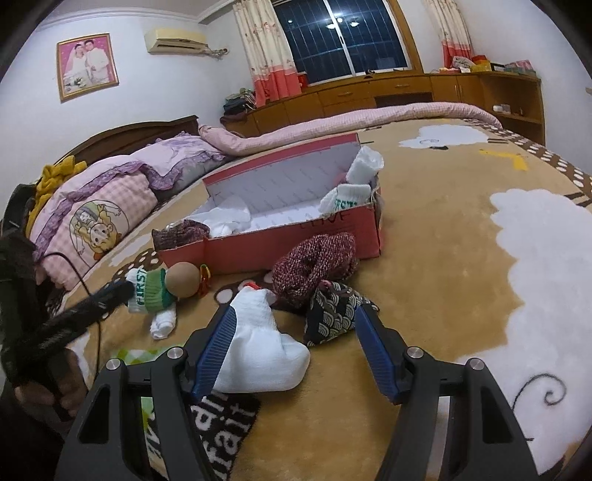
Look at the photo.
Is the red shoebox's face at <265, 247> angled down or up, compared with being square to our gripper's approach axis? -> Down
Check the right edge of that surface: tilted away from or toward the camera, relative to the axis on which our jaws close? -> Toward
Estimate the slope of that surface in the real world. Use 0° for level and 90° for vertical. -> 88°
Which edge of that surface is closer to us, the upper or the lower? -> Upper
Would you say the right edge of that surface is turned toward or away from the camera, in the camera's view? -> Toward
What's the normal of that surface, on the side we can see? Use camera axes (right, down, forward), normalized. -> [-0.19, 0.61, -0.77]
